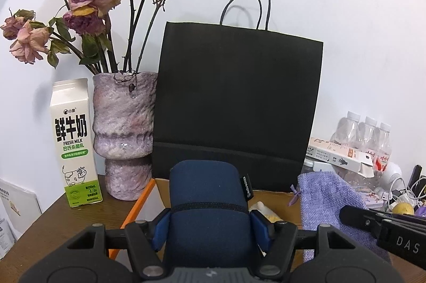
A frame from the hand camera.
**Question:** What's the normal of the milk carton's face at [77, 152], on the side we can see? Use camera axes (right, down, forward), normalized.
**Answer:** (0.58, 0.27, -0.77)

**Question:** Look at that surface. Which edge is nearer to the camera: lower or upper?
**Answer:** Upper

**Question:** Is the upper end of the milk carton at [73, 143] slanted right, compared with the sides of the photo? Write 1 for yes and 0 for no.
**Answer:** 0

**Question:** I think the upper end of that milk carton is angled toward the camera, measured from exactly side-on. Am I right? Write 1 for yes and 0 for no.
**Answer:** 1

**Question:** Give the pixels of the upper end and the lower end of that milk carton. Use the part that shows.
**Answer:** [69, 80] and [87, 204]

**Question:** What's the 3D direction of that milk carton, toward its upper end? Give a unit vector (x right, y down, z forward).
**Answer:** (0.05, -0.96, -0.28)

